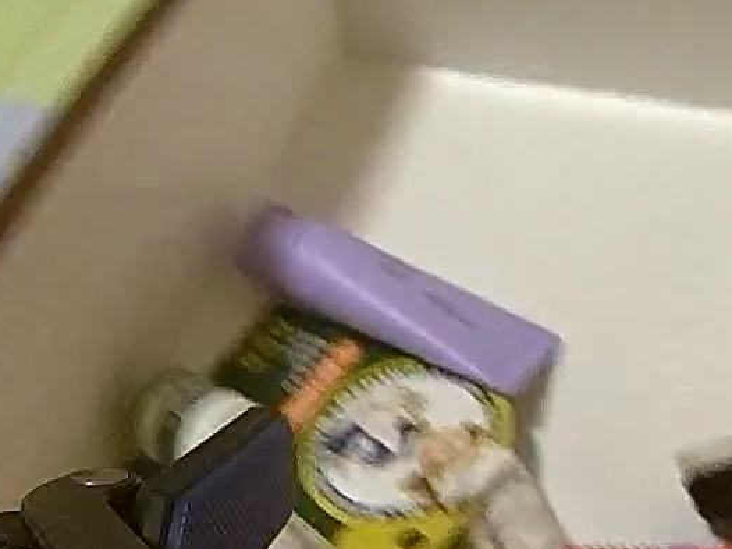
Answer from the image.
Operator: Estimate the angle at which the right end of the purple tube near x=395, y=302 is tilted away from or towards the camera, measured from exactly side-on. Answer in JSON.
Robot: {"direction": "towards", "degrees": 17}
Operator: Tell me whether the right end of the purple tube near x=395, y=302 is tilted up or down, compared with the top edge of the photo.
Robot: down
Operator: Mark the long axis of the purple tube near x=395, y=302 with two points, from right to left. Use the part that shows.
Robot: x=546, y=372 and x=244, y=229
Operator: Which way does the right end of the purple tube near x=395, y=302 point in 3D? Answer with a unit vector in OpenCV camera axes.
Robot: [0.86, 0.40, -0.32]
